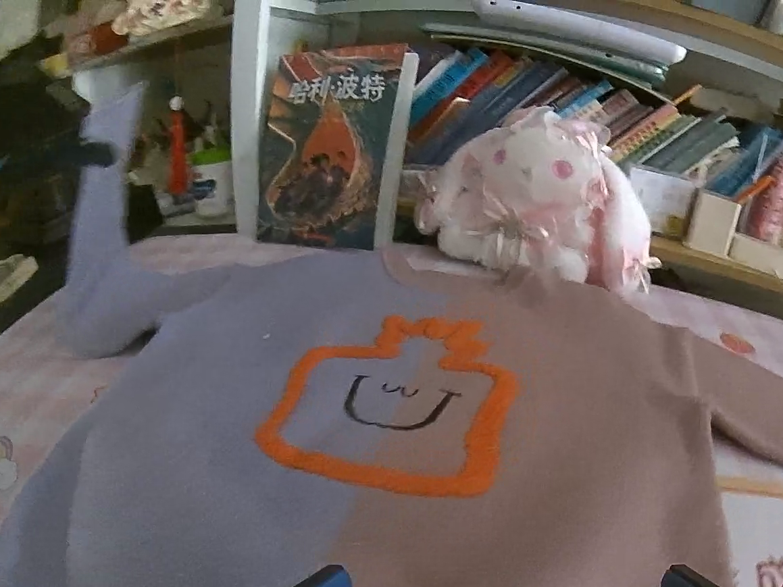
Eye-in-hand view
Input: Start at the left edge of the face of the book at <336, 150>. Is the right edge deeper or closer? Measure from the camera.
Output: Closer.
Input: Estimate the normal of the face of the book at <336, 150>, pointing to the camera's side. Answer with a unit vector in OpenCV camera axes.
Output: (-0.45, 0.14, -0.88)
